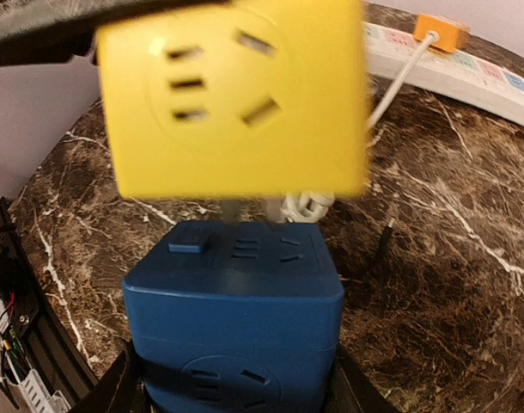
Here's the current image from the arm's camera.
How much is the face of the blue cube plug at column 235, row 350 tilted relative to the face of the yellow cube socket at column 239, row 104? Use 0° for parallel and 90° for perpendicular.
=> 10°
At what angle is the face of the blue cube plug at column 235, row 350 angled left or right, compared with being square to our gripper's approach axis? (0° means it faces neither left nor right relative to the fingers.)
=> Left by 4°
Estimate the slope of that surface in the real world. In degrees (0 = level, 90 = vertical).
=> 41°
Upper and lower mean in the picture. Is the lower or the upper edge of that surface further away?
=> The lower edge
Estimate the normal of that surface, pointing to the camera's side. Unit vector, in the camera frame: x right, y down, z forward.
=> (-0.01, 0.22, -0.98)
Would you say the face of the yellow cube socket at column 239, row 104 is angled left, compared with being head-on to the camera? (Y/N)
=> Y
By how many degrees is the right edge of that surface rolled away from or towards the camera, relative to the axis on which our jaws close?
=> Towards the camera by 9°
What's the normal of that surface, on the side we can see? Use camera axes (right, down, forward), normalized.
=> (-0.09, 0.37, -0.93)
